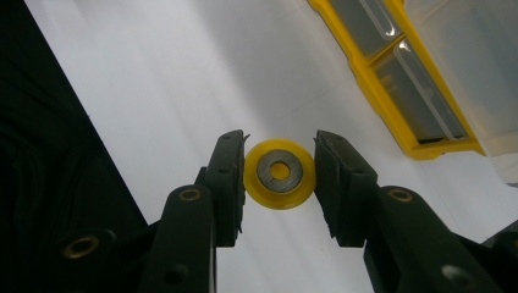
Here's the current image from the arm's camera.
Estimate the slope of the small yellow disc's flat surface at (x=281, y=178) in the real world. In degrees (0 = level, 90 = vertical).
7°
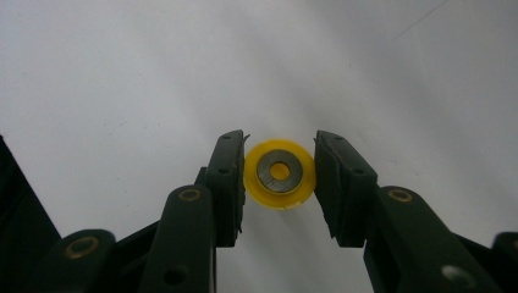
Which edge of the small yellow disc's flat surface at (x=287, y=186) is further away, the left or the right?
right
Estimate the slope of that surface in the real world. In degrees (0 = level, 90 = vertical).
6°
